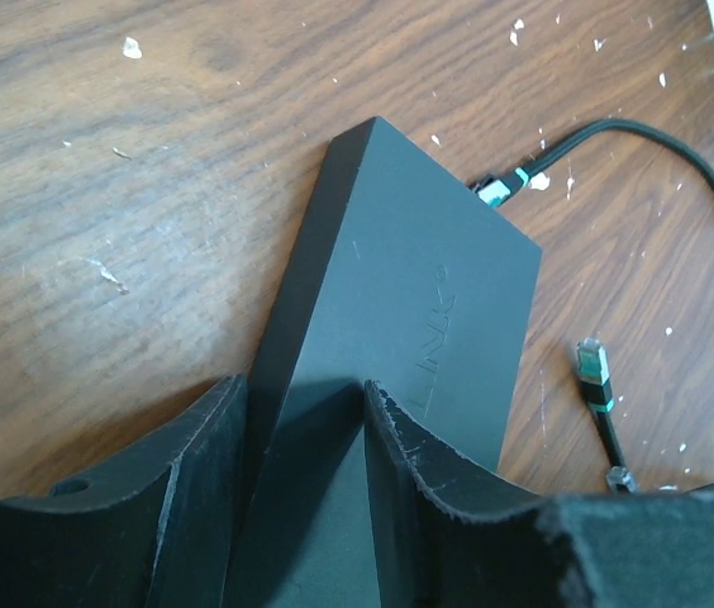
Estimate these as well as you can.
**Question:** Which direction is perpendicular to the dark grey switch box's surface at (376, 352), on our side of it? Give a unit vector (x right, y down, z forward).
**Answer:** [0.60, -0.04, -0.80]

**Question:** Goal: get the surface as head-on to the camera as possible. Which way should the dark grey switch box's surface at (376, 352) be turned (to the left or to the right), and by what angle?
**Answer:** Turn it to the left by 39°.

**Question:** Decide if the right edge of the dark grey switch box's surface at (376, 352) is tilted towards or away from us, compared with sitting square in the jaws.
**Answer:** Away from us.

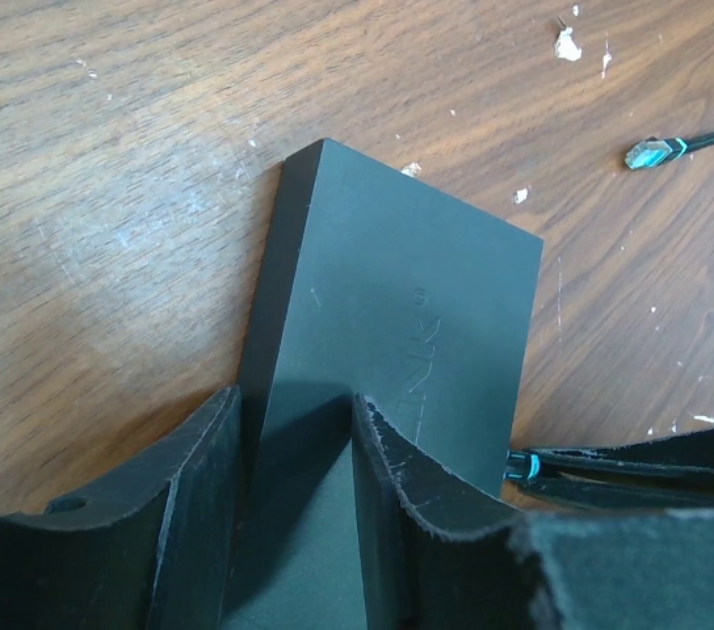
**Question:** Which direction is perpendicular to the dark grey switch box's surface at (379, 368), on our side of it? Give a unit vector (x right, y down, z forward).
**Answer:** [0.51, 0.00, -0.86]

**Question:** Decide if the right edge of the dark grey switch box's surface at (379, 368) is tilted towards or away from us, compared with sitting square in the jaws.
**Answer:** Away from us.

